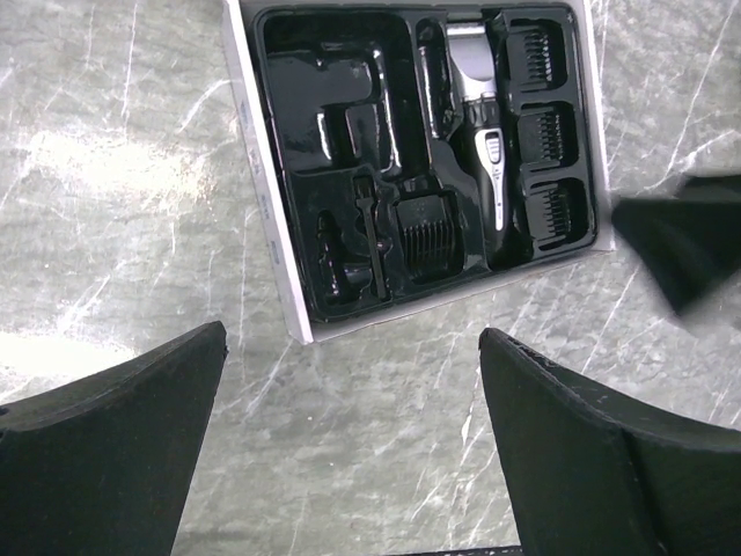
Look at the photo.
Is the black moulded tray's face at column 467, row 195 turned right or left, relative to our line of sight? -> right
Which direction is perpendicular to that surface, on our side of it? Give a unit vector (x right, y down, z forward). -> x=0.41, y=0.08, z=-0.91
